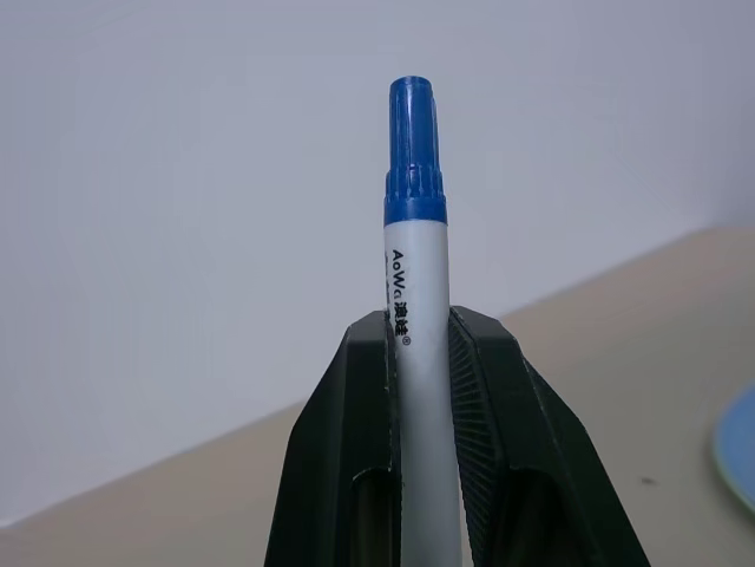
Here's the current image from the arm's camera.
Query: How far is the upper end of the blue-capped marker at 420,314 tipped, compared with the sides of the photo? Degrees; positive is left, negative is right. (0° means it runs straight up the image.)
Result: 3
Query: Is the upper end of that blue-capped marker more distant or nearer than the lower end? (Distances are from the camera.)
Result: more distant
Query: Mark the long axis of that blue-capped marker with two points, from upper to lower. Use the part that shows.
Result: 408,77 and 432,566
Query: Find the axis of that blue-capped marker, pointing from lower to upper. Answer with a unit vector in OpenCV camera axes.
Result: (-0.03, -0.98, 0.18)
